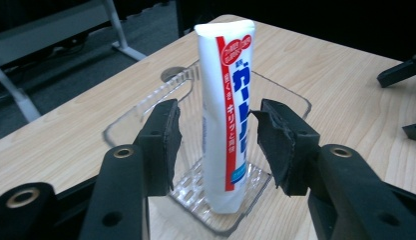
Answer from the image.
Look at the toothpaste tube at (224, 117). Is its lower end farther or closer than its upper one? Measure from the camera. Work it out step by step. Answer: Ends: lower (223, 213); upper (226, 20)
Axis, upper to lower (right, down, forward): [0.03, 0.85, 0.53]
Result: farther
